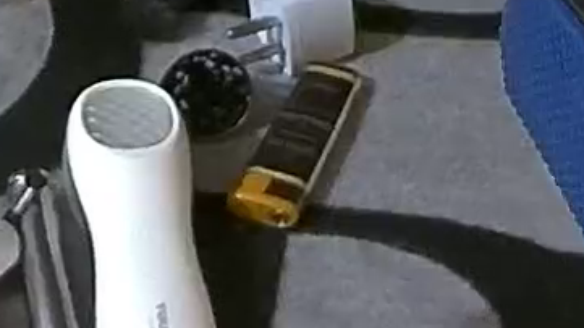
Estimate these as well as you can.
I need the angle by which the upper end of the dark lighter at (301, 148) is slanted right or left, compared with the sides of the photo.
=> 30° right
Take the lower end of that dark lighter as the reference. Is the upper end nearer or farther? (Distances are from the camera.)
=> farther
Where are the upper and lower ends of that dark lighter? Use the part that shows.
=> (347, 66) and (253, 228)
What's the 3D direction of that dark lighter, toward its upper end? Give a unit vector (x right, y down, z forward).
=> x=0.36, y=-0.65, z=0.67
